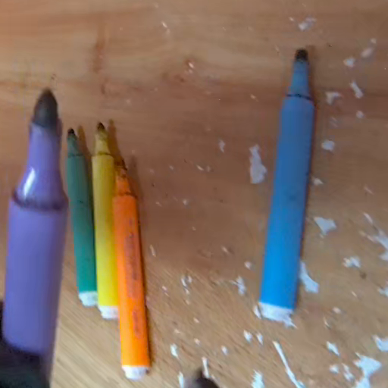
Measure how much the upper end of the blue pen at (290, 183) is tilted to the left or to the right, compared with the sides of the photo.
6° to the right.
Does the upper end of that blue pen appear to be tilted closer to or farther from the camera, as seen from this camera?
Farther from the camera.
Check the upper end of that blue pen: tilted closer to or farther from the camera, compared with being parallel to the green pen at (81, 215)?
Closer to the camera.
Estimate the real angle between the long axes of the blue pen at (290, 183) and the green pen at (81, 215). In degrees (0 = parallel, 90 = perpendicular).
27°.
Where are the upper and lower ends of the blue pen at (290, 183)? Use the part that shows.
(304, 50) and (275, 320)
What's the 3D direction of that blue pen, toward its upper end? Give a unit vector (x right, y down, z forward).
[0.16, -0.98, 0.12]
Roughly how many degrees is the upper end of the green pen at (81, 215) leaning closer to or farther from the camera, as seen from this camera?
24° farther from the camera.
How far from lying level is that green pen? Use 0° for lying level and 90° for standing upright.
2°.
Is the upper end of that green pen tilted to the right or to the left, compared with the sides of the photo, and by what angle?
5° to the left.
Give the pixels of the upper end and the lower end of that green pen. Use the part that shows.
(73, 128) and (90, 306)
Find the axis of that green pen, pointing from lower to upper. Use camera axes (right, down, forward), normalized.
[-0.19, -0.89, 0.40]
